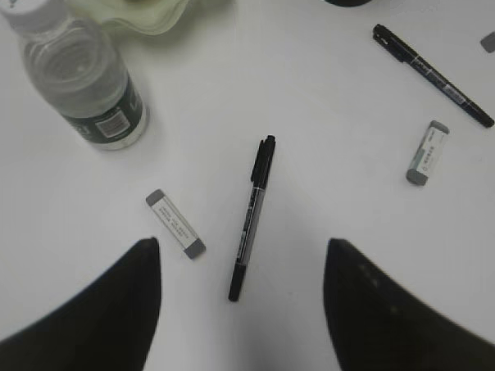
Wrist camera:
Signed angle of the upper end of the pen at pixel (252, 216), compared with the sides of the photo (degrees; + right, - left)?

12

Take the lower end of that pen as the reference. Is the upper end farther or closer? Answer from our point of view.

farther

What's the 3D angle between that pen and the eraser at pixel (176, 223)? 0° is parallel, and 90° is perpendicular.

53°

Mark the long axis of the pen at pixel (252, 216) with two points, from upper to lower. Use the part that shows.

(269, 135) and (233, 301)

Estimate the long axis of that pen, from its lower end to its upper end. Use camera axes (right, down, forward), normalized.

(0.22, -0.95, 0.22)

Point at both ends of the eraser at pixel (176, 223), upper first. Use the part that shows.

(151, 193) and (200, 254)

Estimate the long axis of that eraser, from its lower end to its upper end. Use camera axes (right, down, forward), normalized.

(-0.65, -0.74, 0.16)

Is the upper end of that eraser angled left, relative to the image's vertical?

yep

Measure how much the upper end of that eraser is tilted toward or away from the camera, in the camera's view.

12° away

